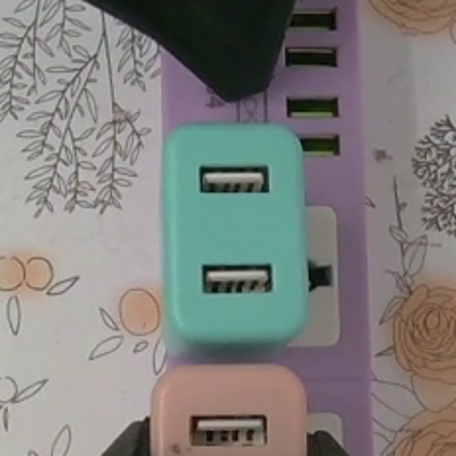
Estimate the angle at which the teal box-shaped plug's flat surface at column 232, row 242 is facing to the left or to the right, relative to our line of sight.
4 deg right
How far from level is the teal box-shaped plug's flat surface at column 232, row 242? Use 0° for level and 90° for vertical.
2 deg
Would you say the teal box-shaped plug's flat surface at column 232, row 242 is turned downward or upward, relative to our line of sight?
Up
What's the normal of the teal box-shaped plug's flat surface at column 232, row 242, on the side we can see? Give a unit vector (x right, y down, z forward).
(0.06, -0.23, -0.97)
